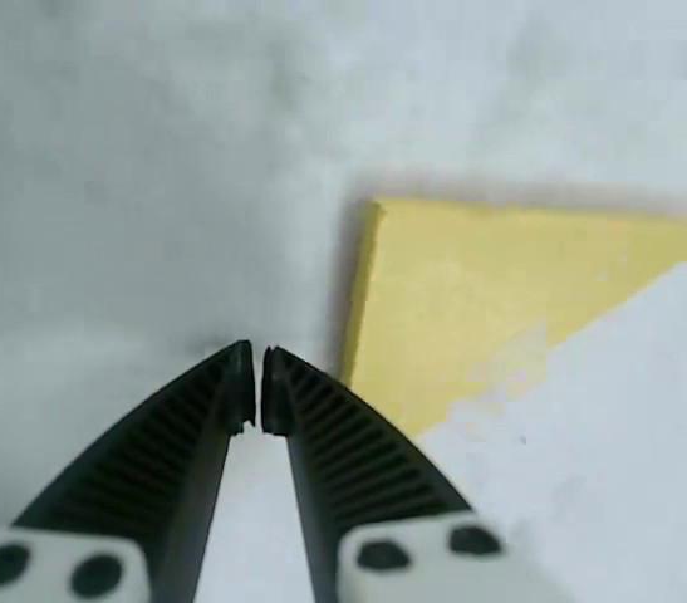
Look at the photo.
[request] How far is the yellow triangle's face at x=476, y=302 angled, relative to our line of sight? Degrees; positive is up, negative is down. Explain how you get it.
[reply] Normal (right, down, forward): (0.13, 0.42, -0.90)
Result: -27
